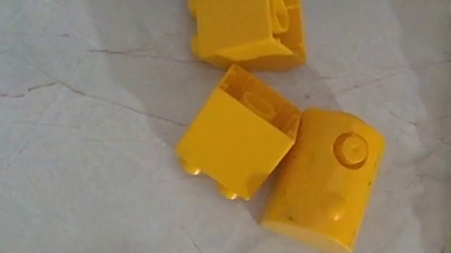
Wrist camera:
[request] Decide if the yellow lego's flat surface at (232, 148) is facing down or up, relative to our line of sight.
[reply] Down
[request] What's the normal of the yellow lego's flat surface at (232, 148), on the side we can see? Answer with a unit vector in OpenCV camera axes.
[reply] [-0.27, 0.32, -0.91]
